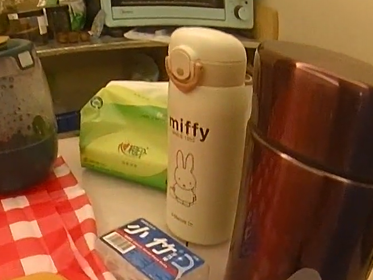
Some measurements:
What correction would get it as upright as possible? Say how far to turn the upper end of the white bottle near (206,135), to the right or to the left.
turn it right by 3°
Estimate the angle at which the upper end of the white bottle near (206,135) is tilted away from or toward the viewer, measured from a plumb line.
0°
